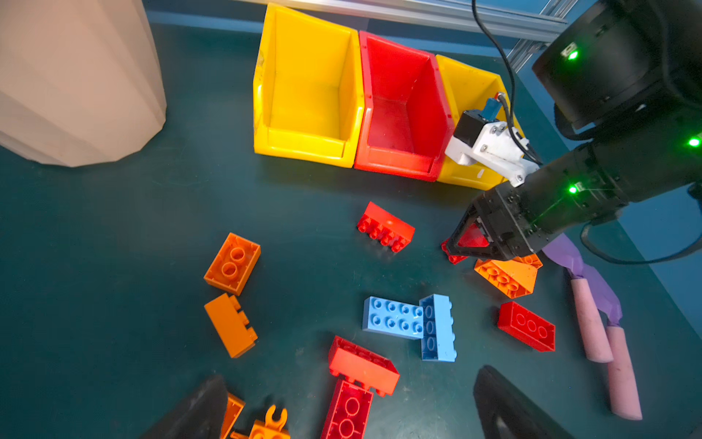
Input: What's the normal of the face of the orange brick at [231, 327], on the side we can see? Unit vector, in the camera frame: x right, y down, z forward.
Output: [0.29, -0.47, -0.83]
